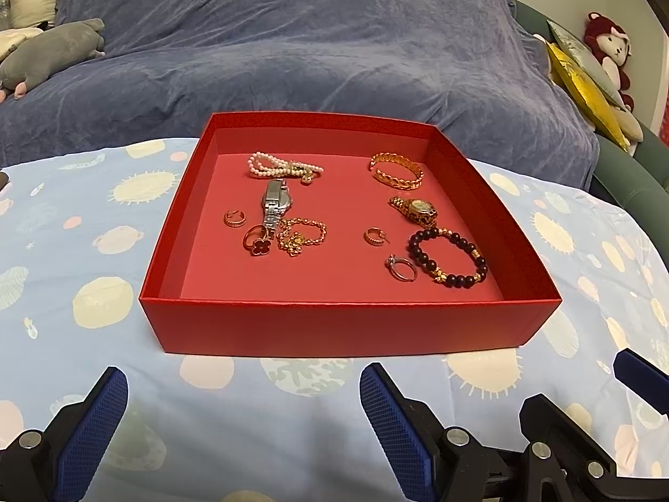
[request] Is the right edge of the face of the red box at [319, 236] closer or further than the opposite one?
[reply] further
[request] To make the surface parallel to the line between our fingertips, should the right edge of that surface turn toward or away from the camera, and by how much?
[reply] turn it away from the camera by 4 degrees
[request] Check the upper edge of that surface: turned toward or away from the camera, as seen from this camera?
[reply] away from the camera
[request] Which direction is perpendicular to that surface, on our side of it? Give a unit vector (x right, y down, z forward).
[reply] x=0.14, y=-0.71, z=-0.69
